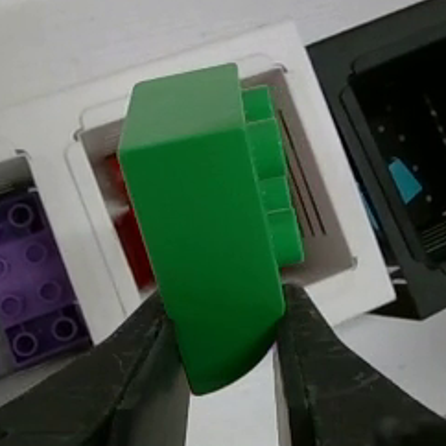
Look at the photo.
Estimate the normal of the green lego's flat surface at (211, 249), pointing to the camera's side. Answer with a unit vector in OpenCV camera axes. x=-0.01, y=0.50, z=-0.87
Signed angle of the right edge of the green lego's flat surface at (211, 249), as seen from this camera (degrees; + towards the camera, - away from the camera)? 2
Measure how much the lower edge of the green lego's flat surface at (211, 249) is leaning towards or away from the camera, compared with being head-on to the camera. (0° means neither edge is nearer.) away from the camera by 32°
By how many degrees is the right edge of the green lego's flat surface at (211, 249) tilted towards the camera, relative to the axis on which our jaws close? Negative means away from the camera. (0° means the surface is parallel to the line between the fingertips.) -2
